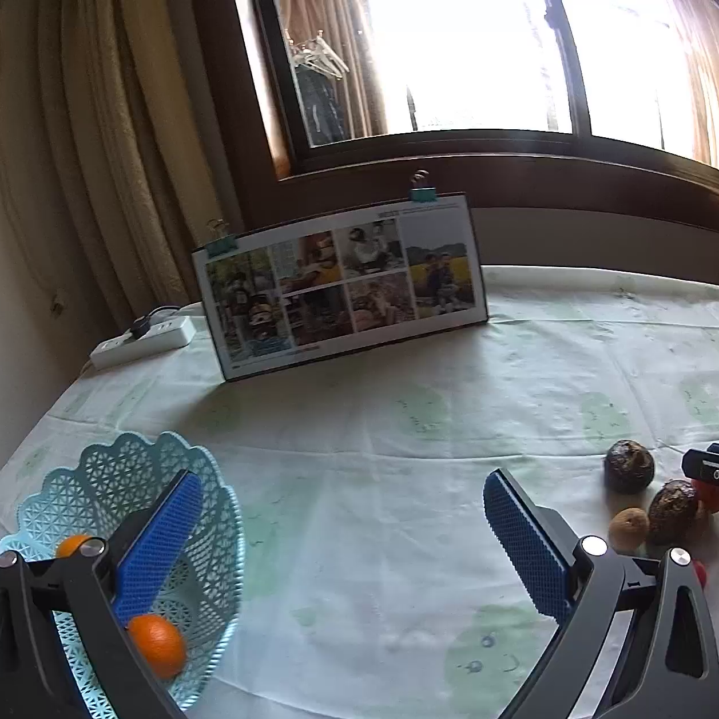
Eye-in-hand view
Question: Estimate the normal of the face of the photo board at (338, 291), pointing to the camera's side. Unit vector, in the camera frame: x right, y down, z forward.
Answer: [0.11, 0.24, -0.96]

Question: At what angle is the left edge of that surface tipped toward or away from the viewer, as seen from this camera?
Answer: Toward by 3°

